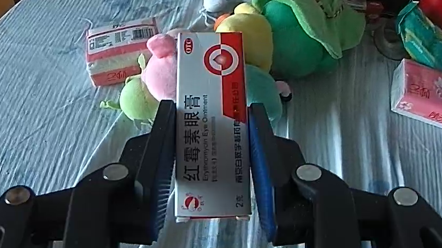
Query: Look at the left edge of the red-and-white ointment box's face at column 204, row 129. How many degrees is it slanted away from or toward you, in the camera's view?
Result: 0°
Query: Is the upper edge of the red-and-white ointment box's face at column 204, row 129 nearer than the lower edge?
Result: nope
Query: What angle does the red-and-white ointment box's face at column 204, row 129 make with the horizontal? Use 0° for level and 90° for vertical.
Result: 19°
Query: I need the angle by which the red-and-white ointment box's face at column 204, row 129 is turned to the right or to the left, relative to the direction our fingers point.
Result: 0°
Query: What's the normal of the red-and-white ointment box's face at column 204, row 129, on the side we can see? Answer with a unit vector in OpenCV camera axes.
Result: x=0.05, y=-0.19, z=-0.98
